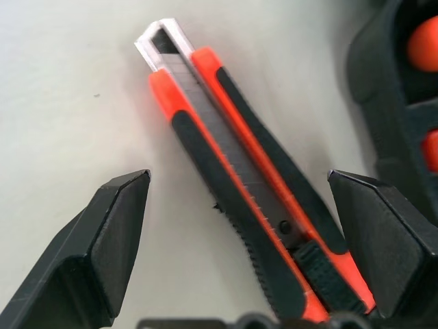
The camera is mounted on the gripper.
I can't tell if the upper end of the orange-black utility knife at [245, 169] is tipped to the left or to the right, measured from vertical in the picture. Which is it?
left
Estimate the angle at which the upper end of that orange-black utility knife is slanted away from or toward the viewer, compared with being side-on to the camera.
away by 3 degrees
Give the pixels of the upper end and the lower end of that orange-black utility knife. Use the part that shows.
[150, 25] and [347, 325]
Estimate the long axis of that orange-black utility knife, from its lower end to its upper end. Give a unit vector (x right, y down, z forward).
[-0.54, -0.84, 0.11]
